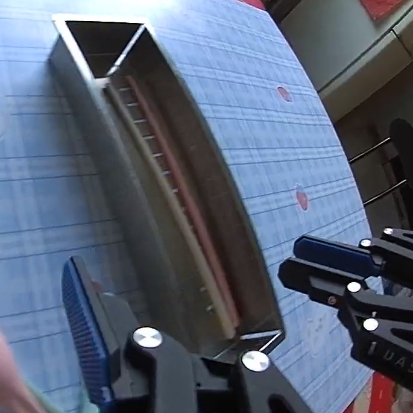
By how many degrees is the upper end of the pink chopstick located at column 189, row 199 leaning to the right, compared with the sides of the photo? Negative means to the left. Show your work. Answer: Ends: upper column 127, row 75; lower column 235, row 327
Result: -23
